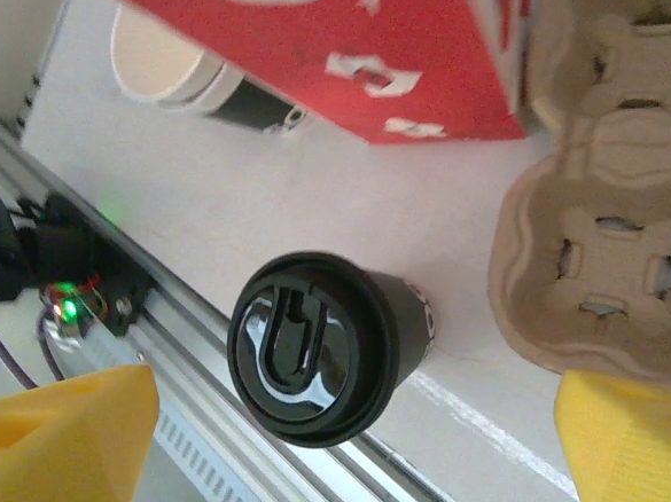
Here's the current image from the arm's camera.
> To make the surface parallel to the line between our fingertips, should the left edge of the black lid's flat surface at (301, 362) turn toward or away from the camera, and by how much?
Turn it toward the camera by 26°.
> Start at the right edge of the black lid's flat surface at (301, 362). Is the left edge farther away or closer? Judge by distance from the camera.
Farther away.
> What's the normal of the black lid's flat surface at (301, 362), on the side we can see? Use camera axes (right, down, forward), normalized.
x=-0.48, y=-0.08, z=-0.88
